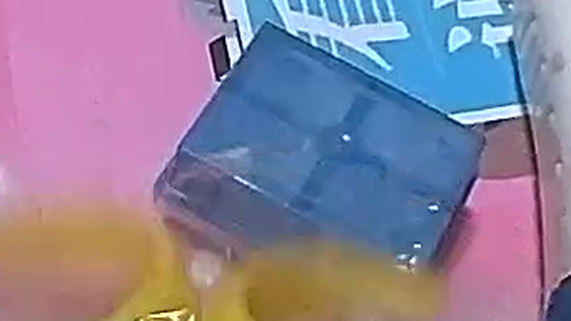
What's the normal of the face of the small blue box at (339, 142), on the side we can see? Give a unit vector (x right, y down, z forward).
[0.19, -0.39, -0.90]
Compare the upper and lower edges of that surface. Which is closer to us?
the lower edge
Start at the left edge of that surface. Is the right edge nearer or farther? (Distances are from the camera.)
farther
